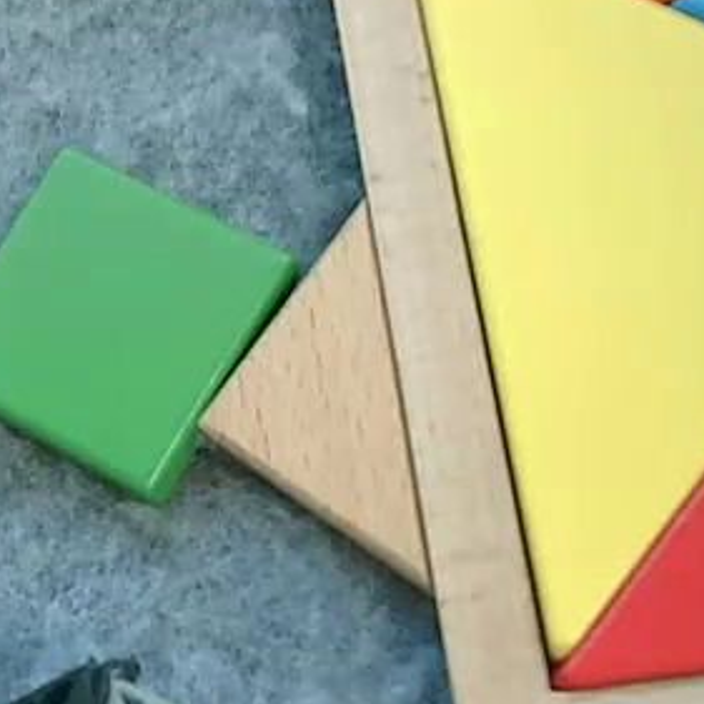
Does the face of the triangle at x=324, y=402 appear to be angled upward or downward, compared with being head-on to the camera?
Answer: up
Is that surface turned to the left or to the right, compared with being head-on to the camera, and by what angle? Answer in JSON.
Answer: {"direction": "left", "degrees": 3}
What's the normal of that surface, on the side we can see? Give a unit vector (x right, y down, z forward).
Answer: (-0.03, -0.31, -0.95)
